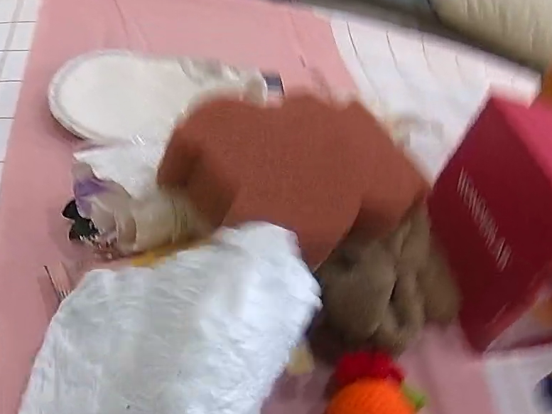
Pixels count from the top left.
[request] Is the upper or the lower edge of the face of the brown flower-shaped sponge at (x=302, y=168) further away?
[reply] Upper.
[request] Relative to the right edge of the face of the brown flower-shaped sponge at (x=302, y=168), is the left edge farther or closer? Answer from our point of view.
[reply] Closer.
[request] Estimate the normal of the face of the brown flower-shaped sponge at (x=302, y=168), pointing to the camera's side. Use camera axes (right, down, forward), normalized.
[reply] [0.21, -0.53, -0.82]
